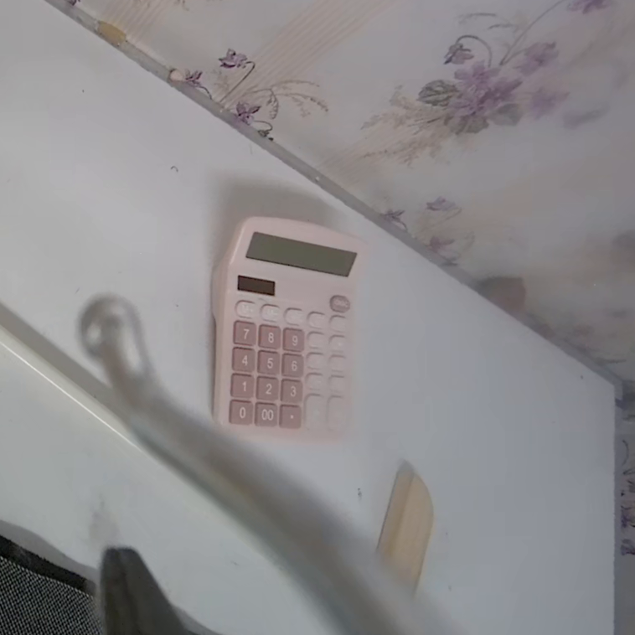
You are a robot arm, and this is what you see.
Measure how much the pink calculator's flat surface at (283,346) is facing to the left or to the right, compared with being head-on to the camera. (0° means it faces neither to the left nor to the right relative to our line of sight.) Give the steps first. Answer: Normal (right, down, forward): (0.72, -0.03, -0.70)
Result: 43 deg right
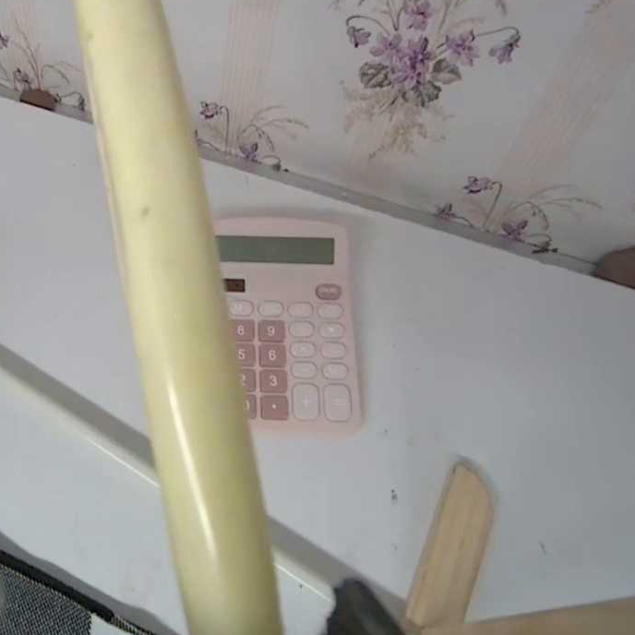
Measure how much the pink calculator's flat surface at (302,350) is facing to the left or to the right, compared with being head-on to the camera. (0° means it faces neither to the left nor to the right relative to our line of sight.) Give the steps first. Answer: Normal (right, down, forward): (0.20, -0.36, -0.91)
Result: 11 deg right
